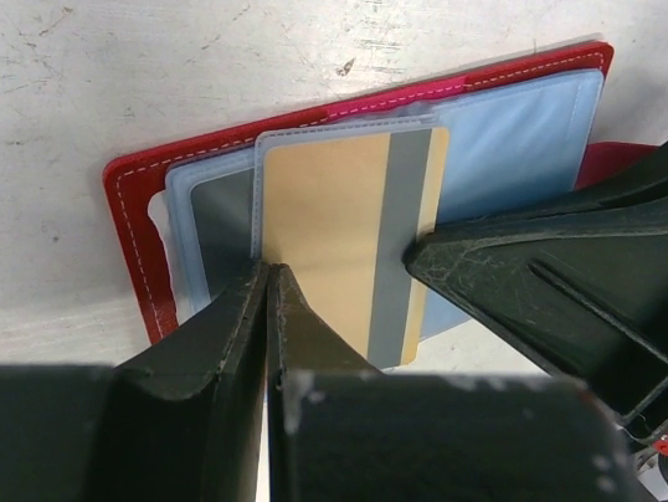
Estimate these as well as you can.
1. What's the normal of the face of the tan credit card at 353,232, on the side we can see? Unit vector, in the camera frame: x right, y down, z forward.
[0.43, 0.52, -0.74]
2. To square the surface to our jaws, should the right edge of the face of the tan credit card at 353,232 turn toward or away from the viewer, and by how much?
turn it 22° toward the viewer
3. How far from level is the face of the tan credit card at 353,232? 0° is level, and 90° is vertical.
7°
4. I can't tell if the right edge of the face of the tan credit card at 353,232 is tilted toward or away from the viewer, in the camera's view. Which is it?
away
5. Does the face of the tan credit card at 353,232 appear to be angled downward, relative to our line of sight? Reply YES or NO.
YES
